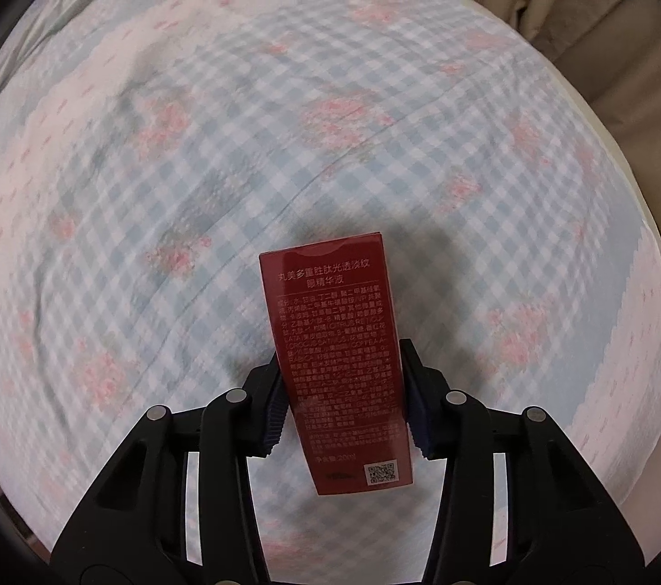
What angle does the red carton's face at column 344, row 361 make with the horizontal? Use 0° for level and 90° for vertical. 10°
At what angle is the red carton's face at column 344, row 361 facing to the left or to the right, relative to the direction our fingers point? left by 1°
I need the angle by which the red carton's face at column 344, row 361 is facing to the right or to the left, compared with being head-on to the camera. left by 1°
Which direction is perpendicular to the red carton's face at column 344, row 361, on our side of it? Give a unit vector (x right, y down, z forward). x=-0.06, y=0.05, z=-1.00
